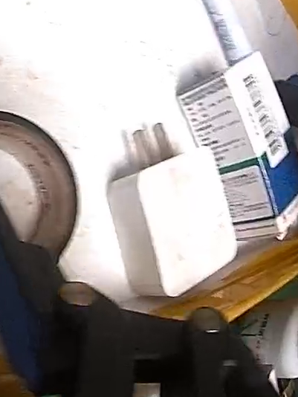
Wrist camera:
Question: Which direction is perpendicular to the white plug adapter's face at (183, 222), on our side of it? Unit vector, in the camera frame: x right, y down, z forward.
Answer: x=0.59, y=-0.15, z=-0.79

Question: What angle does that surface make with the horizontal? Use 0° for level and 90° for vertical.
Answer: 3°

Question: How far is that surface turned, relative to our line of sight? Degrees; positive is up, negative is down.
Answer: 8

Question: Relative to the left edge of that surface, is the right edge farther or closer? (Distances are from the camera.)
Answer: farther

